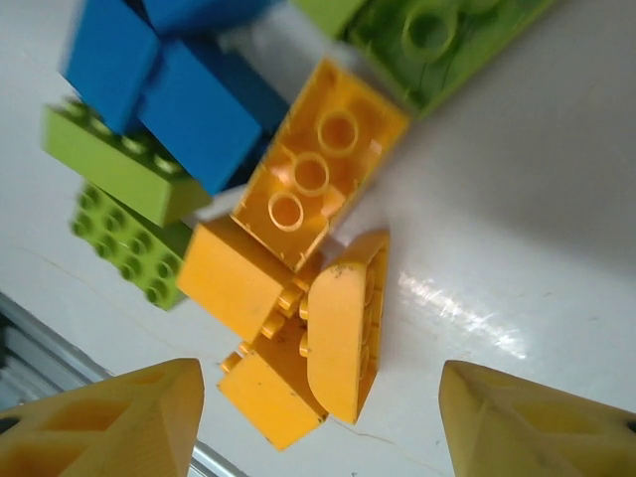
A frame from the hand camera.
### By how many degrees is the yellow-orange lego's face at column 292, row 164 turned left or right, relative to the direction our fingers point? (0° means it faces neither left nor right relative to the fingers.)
left by 19°

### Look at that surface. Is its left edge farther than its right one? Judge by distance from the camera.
yes

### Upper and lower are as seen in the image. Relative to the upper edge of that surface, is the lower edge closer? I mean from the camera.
no

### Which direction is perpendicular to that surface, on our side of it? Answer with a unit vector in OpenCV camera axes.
(-0.33, 0.33, -0.88)

